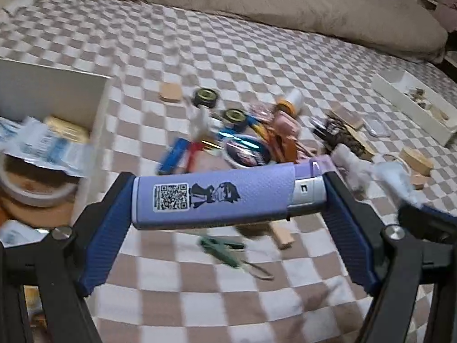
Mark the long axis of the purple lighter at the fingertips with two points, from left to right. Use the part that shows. [130, 204] and [337, 182]
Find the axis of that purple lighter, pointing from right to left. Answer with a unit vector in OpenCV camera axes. x=-0.99, y=0.10, z=-0.04
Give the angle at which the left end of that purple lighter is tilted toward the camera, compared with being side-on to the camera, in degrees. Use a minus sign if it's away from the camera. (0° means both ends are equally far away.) 3
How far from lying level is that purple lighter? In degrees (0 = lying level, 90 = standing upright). 16 degrees
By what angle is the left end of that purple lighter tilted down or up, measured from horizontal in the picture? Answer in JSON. {"direction": "down", "degrees": 6}
